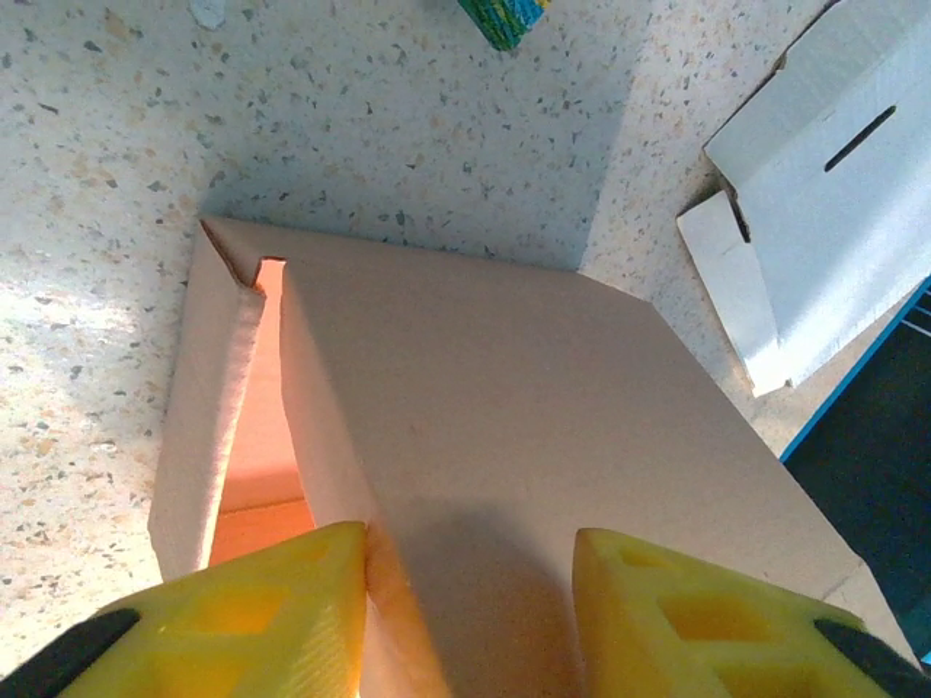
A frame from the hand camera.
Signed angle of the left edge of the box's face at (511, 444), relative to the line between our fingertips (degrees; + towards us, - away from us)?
27
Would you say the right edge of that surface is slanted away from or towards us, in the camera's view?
Away from us.
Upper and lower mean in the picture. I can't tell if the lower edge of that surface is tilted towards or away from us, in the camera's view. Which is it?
Towards us.
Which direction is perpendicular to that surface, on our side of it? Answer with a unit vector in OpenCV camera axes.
x=0.44, y=-0.75, z=-0.50
